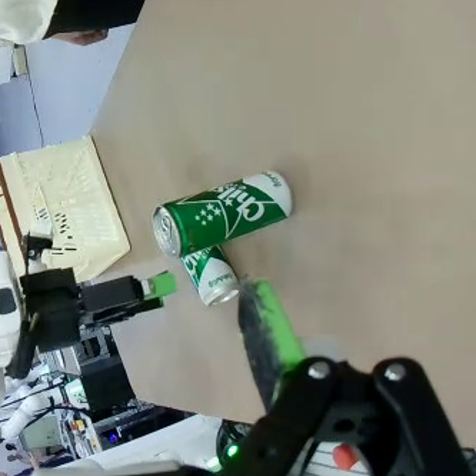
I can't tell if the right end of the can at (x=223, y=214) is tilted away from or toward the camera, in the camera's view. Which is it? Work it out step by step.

Ends: right (x=289, y=190); left (x=156, y=237)
Axis, left to right (right, down, forward): (0.80, -0.30, 0.51)
Result: away

